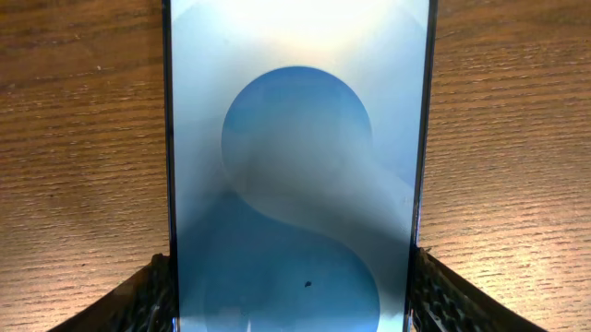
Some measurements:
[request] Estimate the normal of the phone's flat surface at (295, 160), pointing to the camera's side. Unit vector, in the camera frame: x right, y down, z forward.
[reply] x=0.07, y=0.13, z=-0.99
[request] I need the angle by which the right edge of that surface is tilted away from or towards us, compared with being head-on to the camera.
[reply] away by 4°
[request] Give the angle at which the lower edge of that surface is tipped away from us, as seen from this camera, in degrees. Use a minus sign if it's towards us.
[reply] 6
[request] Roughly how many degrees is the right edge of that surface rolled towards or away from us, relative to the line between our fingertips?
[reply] away by 4°
